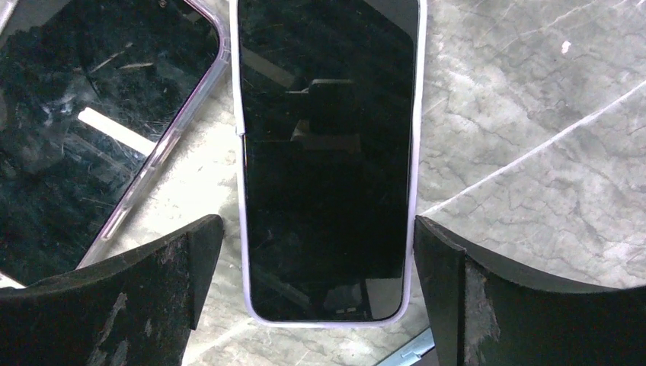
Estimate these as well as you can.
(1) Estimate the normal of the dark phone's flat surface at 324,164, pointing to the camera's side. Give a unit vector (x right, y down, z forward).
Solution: [0.02, 0.23, -0.97]
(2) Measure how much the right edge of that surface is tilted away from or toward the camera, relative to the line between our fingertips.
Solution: 2° away
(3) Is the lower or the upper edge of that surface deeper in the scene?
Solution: lower
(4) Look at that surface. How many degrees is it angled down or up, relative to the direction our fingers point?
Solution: 37° up
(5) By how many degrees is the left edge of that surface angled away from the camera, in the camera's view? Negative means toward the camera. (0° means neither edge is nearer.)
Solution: -1
